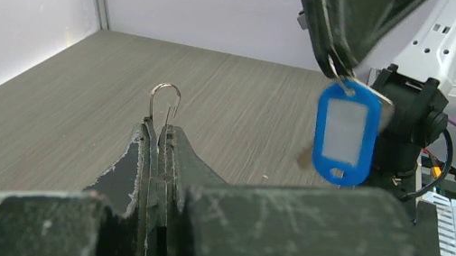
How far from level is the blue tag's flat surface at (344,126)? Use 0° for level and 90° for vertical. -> 74°.
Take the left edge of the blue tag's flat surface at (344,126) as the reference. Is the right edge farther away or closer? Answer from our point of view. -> Closer.
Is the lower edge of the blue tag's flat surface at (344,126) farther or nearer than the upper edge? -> Farther.
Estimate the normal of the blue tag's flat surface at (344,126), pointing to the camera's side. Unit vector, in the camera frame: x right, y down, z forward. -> (-0.44, 0.27, -0.85)
